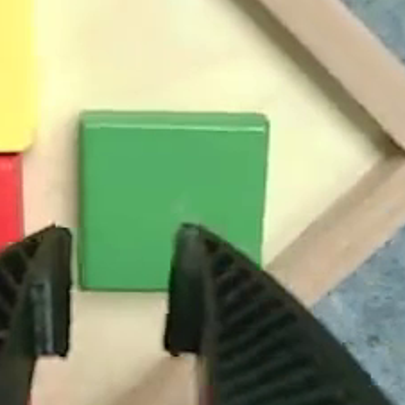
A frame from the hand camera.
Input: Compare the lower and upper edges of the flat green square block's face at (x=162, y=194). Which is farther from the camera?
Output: lower
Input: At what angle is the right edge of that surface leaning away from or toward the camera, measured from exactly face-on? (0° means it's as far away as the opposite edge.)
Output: 2 degrees away
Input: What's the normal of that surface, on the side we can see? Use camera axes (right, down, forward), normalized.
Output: [0.07, 0.36, -0.93]
